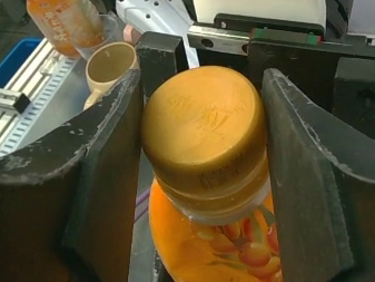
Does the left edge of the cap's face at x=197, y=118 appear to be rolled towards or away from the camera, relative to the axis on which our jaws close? away
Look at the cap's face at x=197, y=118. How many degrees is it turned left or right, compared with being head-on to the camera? 12 degrees left
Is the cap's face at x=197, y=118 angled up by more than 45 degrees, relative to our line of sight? no
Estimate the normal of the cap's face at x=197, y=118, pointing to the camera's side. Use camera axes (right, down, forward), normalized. [-0.20, -0.48, -0.85]
